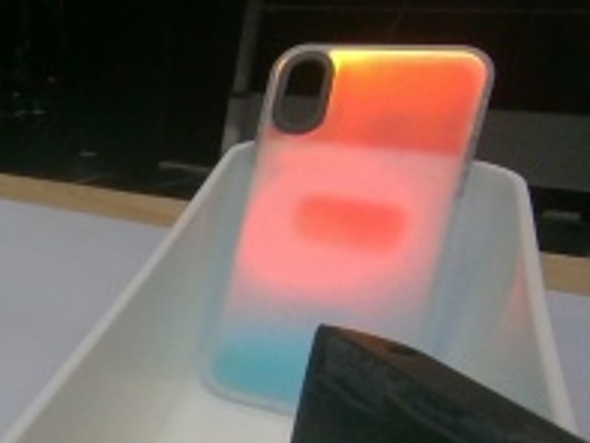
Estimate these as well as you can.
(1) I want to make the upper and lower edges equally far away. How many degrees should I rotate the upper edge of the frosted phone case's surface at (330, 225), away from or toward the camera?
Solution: turn it toward the camera by 3 degrees
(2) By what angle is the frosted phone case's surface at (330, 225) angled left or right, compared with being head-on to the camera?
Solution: right by 6 degrees
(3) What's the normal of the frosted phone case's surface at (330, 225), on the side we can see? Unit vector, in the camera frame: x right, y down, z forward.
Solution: [0.06, -0.05, -1.00]
